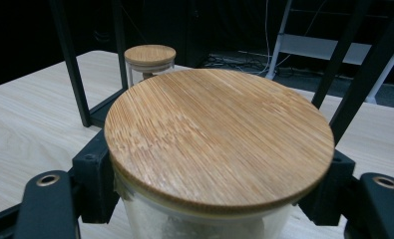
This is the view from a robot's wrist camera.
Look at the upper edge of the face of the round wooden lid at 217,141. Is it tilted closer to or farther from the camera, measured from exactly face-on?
farther from the camera

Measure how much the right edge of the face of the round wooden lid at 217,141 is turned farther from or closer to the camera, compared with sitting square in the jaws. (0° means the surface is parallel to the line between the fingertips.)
closer to the camera by 1 degree

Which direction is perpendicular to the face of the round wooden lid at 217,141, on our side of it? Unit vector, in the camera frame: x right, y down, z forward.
[0.04, -0.79, -0.61]

